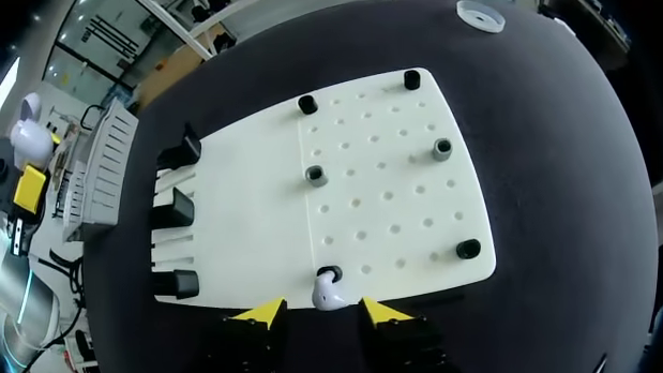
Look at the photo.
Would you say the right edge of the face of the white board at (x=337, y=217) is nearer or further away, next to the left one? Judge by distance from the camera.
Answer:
Nearer
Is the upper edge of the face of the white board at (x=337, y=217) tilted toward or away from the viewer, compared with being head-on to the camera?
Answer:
Away
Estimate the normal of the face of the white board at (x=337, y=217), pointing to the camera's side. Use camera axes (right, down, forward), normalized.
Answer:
[-0.26, -0.32, -0.91]
